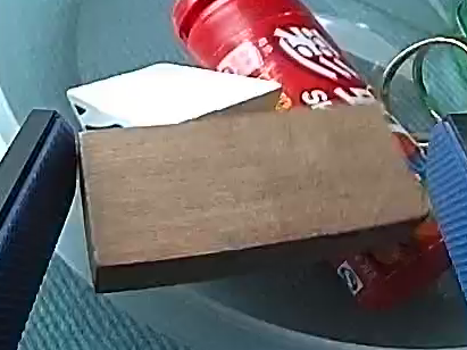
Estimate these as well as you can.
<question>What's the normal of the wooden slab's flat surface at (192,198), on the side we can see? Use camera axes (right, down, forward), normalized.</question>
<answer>[0.02, -0.44, -0.90]</answer>
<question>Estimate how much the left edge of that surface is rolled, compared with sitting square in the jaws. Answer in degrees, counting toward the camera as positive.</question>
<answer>1</answer>
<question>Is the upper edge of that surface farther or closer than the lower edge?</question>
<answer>Farther.</answer>
